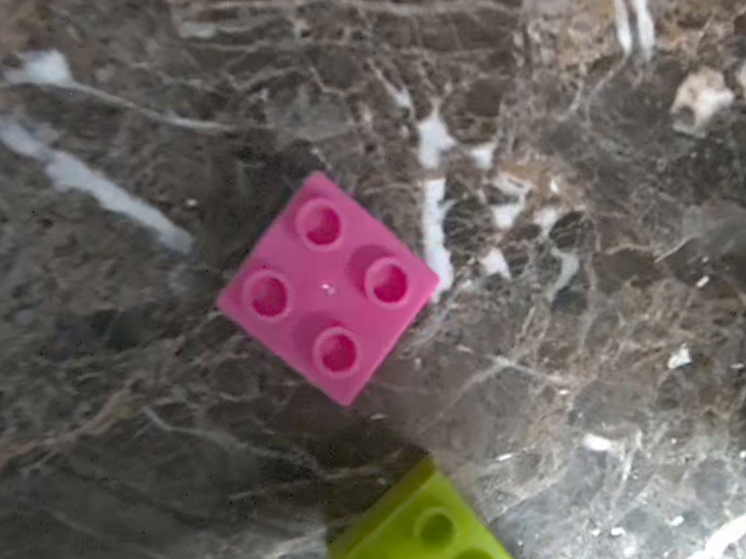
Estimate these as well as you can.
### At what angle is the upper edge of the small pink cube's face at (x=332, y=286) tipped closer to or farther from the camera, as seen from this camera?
Farther by 2°.

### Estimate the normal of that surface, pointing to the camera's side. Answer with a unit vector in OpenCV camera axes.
x=0.03, y=-0.05, z=-1.00

